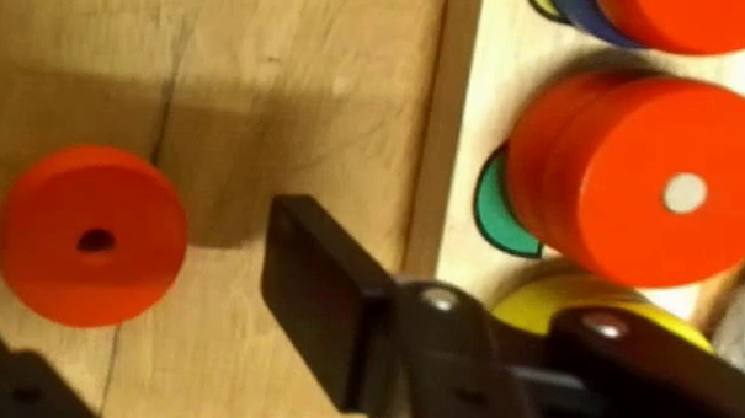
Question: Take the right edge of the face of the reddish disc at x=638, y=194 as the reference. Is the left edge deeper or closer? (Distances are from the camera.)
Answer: Closer.

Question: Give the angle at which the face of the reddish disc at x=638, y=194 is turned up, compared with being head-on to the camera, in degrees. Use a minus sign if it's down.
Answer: -20

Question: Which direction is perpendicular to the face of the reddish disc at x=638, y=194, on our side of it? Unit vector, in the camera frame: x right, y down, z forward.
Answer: (0.40, 0.30, -0.87)

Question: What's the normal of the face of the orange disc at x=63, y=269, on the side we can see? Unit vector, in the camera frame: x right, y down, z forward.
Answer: (0.40, 0.41, -0.82)

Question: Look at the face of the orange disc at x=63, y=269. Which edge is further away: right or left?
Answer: The right edge.

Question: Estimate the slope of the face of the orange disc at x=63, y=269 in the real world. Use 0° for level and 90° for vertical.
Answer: 4°.

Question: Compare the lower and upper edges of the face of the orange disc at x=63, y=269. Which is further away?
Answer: The lower edge.

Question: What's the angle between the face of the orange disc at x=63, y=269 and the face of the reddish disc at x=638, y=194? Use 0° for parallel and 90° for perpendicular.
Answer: 7°.

